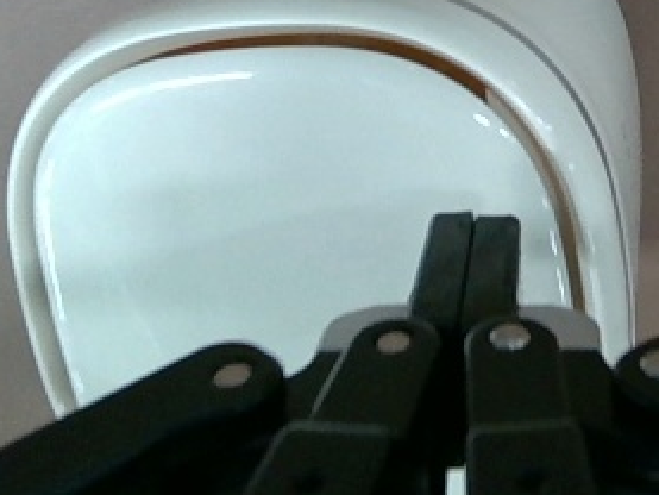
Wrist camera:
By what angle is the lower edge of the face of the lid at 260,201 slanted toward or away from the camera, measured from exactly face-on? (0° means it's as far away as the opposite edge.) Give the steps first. Normal (right, down, forward): (-0.35, 0.48, -0.80)
Result: 29° away
